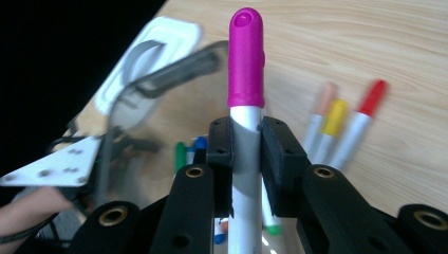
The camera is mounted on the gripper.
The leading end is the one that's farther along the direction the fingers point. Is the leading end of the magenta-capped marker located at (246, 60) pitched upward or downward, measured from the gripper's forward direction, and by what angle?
70° upward
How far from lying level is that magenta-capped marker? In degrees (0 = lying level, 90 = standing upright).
19°
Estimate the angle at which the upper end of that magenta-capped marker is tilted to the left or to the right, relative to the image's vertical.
1° to the right
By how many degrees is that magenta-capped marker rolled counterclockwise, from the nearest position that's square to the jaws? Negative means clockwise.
-1
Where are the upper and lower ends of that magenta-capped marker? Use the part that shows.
(246, 7) and (245, 107)
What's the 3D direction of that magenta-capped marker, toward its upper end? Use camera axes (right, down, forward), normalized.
(0.02, -1.00, 0.04)
